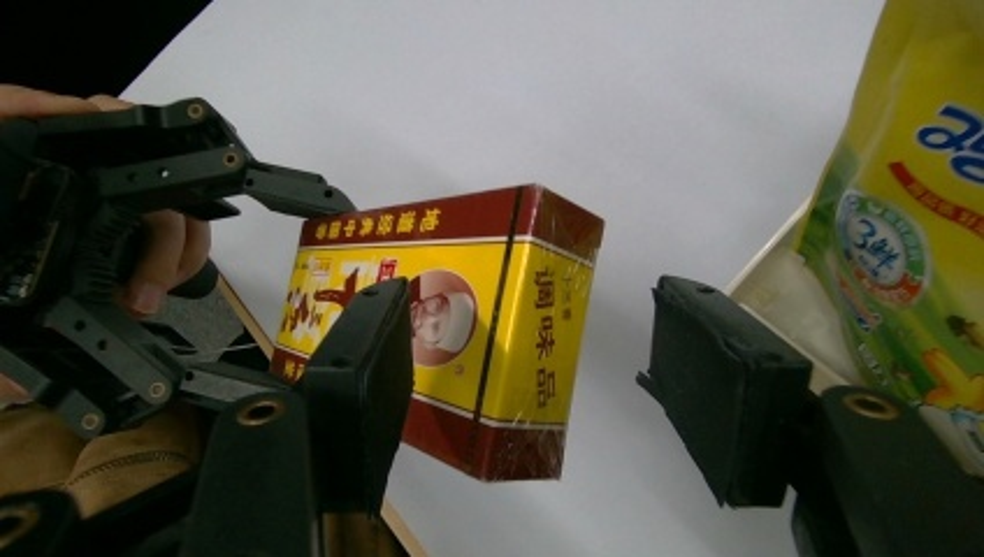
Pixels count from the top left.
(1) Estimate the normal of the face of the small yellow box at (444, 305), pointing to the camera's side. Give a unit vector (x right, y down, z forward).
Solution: [-0.68, -0.16, -0.71]
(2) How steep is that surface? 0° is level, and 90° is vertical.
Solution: 26°
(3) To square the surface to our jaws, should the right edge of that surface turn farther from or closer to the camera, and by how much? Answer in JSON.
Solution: {"turn": "farther", "degrees": 43}
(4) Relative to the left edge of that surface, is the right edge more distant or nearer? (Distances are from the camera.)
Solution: Nearer
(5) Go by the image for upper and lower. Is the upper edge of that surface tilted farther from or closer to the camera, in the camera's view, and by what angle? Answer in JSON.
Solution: {"direction": "farther", "degrees": 11}
